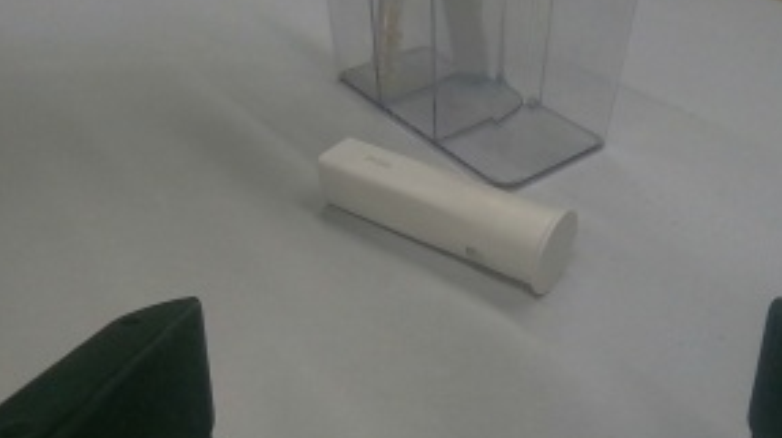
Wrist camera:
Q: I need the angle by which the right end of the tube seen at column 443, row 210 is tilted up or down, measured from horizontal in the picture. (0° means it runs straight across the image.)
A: 21 degrees down
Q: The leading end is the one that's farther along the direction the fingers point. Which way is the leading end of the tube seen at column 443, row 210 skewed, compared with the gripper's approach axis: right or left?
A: Left
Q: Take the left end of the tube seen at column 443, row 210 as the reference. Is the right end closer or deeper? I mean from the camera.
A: Closer
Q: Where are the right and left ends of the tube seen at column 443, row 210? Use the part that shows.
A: column 569, row 259 and column 318, row 161
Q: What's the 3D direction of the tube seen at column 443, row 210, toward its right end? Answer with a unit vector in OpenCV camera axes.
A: (0.77, 0.32, -0.55)
